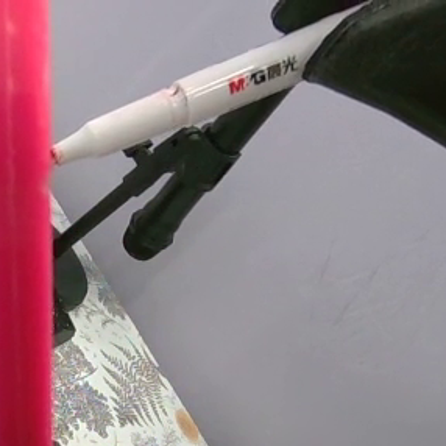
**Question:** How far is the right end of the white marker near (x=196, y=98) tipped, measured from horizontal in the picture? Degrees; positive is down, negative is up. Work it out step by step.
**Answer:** Ends: right (x=365, y=25); left (x=54, y=159)
Result: -23

